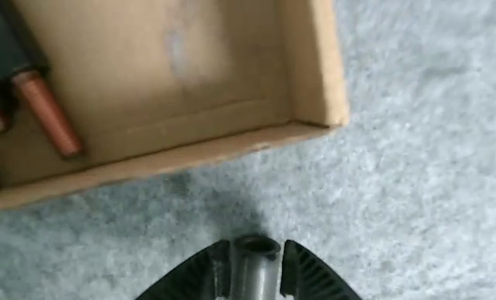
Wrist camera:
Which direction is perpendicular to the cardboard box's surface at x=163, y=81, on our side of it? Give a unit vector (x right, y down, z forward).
[-0.05, 0.12, -0.99]
